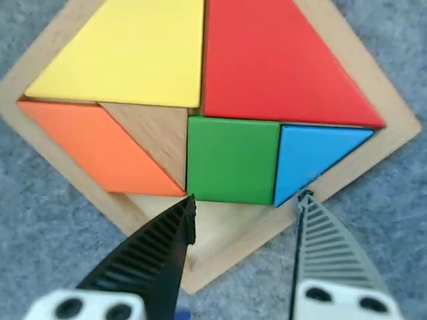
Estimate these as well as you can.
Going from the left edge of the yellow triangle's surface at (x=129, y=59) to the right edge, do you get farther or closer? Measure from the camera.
closer
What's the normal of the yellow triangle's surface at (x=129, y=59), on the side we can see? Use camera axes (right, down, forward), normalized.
x=-0.08, y=0.27, z=-0.96
